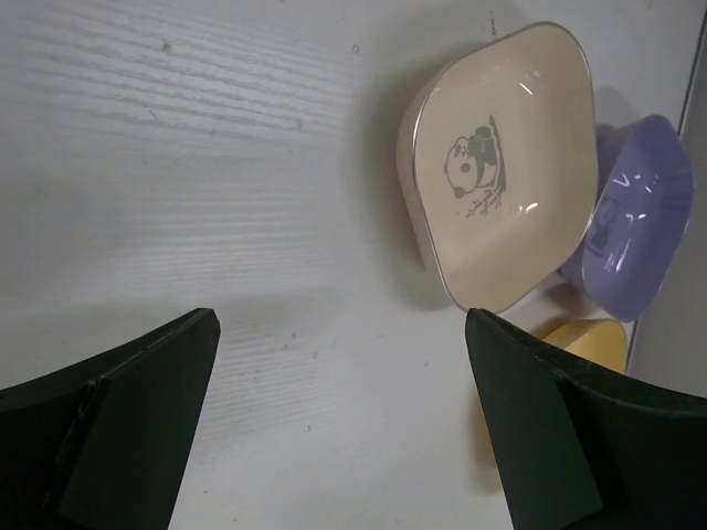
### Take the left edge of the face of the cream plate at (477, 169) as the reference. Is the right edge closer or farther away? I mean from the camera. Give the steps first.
Normal (right, down, forward): [0.52, 0.22, -0.83]
Result: Farther away

